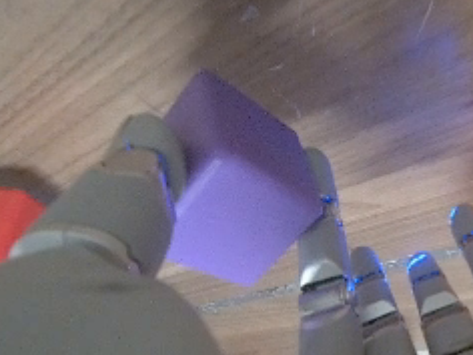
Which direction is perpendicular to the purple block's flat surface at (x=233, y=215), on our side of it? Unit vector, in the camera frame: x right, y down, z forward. x=0.11, y=0.62, z=-0.78
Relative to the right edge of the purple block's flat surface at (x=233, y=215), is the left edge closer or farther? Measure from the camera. Closer
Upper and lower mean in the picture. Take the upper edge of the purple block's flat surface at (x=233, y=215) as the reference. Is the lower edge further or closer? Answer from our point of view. Further
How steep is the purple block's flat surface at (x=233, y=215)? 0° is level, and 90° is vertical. 26 deg
